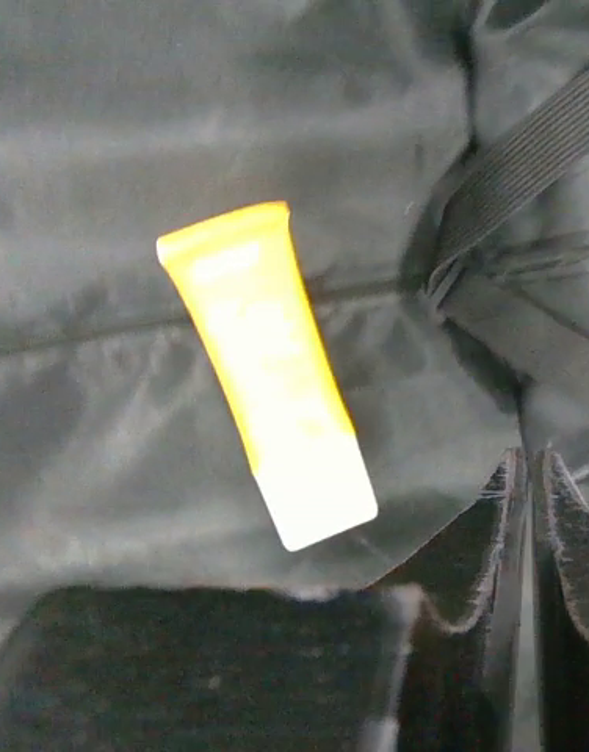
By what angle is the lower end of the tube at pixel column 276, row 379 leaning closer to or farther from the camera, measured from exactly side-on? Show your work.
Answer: Ends: lower column 328, row 537; upper column 223, row 212
Axis, upper to lower (right, down, forward): [0.29, 0.95, -0.08]
Result: closer by 5°
